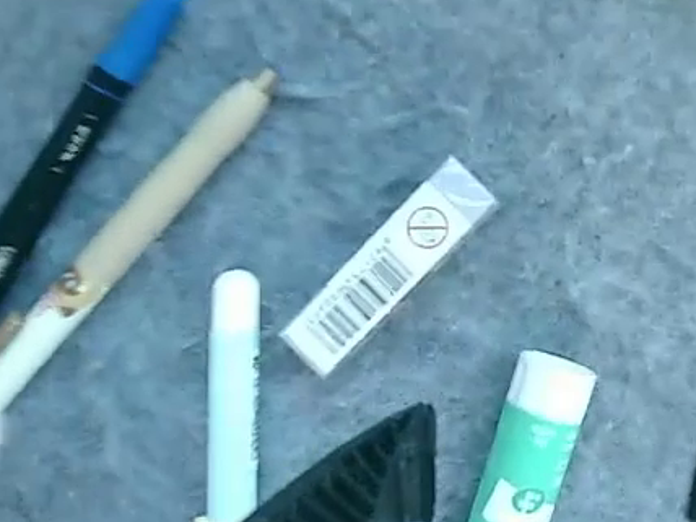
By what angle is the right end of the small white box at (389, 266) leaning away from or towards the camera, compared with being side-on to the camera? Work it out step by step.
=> Ends: right (477, 178); left (298, 356)
Axis, left to right (right, down, forward): (0.69, -0.71, -0.14)
Result: Towards the camera by 6°.
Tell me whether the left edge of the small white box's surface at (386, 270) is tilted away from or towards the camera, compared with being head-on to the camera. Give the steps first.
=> Normal (right, down, forward): (-0.22, -0.02, -0.98)
Result: Away from the camera.
